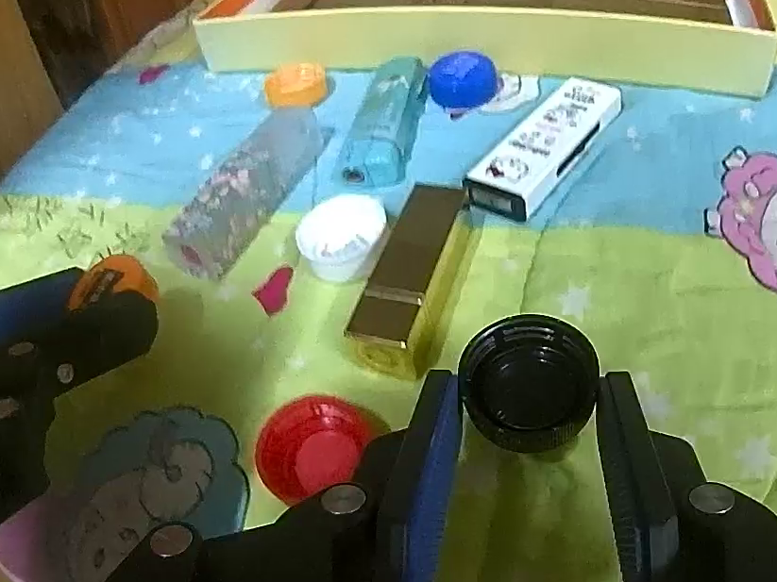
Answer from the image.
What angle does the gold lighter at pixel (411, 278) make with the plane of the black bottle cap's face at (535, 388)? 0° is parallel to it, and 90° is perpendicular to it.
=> 20 deg
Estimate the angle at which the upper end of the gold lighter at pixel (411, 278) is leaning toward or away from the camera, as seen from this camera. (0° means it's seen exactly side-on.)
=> 35 deg away
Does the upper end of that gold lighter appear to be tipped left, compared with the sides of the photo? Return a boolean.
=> False
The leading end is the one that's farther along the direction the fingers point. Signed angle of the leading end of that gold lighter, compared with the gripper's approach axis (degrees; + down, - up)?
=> -34
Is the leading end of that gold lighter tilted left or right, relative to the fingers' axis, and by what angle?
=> 11 deg right
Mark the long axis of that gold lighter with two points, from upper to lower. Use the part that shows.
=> (446, 184) and (379, 372)
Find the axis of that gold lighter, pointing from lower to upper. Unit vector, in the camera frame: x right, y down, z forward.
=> [0.30, -0.79, 0.53]
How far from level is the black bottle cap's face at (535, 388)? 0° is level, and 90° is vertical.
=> 22 deg
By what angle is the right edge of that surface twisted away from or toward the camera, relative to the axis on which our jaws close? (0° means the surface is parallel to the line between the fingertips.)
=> 6 deg toward
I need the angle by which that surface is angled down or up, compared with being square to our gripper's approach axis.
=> 38 deg up
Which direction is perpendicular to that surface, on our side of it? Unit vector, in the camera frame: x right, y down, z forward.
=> [-0.32, -0.30, -0.90]
